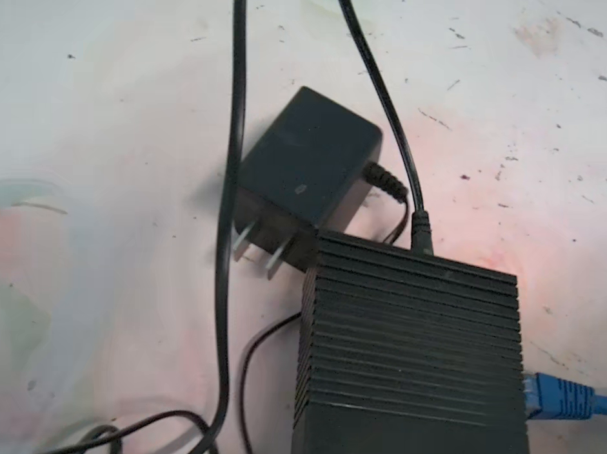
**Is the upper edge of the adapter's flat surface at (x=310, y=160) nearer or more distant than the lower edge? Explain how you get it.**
Normal (right, down, forward): x=0.00, y=-0.63, z=-0.78
Result: More distant

